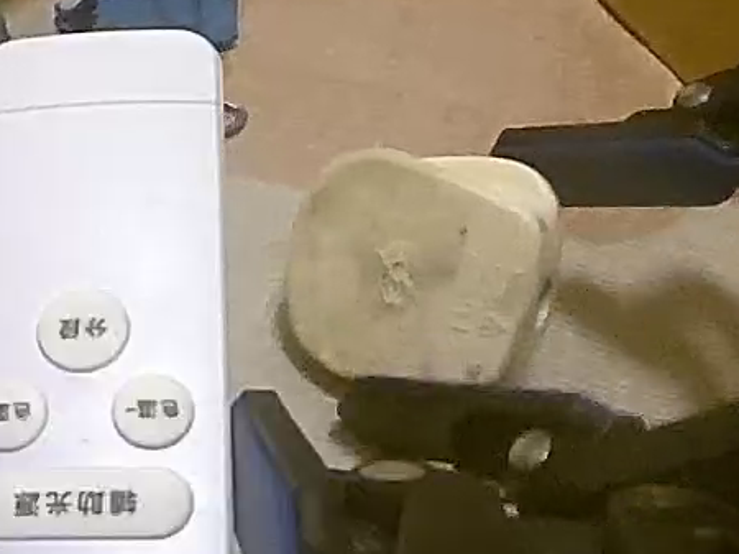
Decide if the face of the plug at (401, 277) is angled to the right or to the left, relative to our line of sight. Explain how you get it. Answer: Normal (right, down, forward): (-0.38, 0.06, -0.92)
Result: Left.
